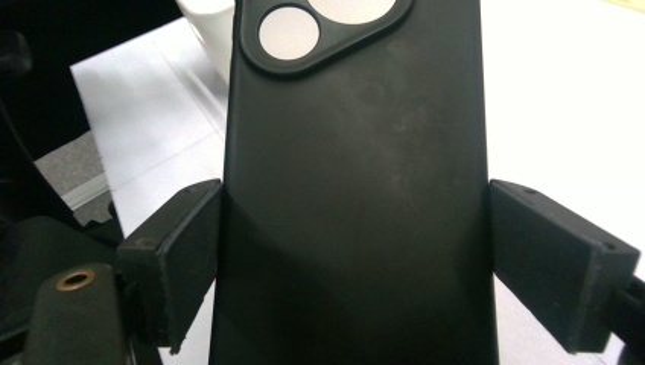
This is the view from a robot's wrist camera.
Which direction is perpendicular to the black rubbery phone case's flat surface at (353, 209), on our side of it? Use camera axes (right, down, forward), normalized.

x=-0.05, y=-0.11, z=-0.99

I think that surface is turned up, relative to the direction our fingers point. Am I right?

Yes

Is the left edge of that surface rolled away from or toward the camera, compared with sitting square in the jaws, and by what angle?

3° away

